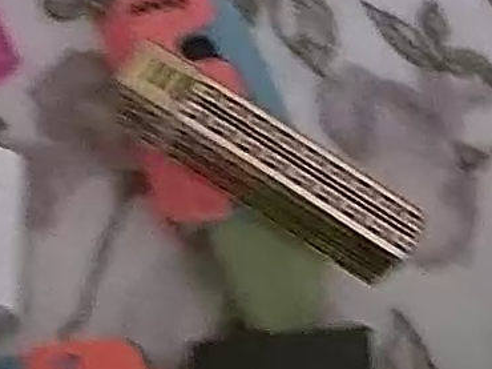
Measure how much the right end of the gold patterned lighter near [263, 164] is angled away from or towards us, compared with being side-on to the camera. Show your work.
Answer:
Ends: right [405, 261]; left [119, 69]
Axis, left to right (right, down, forward): (0.83, 0.55, 0.04)
Result: 3 degrees away.
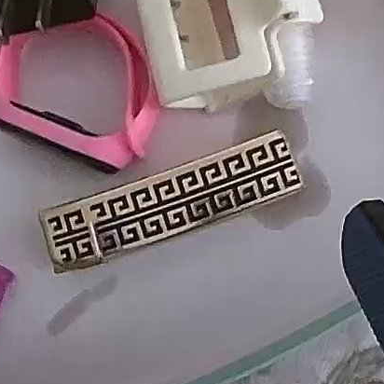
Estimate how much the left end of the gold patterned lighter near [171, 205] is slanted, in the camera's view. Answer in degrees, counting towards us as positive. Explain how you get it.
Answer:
Ends: left [45, 248]; right [294, 156]
Axis, right to left (right, down, forward): (-0.93, 0.35, 0.06)
Result: -6
